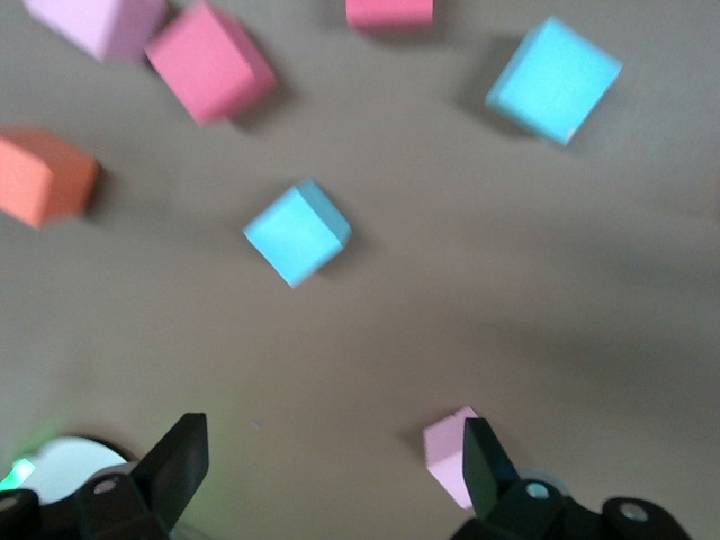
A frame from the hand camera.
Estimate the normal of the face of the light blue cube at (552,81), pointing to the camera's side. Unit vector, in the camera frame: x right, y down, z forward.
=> (-0.09, 0.31, -0.95)
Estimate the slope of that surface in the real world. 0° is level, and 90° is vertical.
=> 2 degrees.
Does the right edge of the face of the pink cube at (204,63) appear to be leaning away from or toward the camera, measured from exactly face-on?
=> Toward.
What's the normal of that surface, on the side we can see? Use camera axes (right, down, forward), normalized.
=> (-0.12, 0.32, -0.94)
